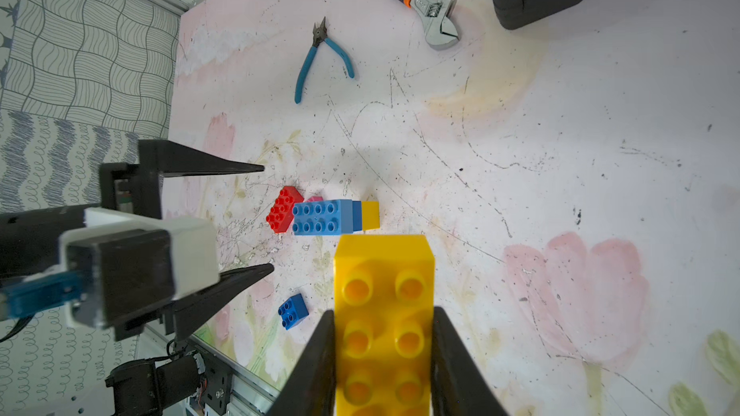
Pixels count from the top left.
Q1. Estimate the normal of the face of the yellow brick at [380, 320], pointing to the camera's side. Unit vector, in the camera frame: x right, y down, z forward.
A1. (0.01, 0.16, -0.99)

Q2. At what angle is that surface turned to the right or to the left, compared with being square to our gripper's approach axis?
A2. To the right by 3 degrees

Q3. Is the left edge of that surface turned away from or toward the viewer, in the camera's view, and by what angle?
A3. Toward the viewer by 3 degrees

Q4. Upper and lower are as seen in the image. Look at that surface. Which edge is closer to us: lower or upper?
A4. The upper edge

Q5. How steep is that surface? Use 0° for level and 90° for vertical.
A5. 35 degrees

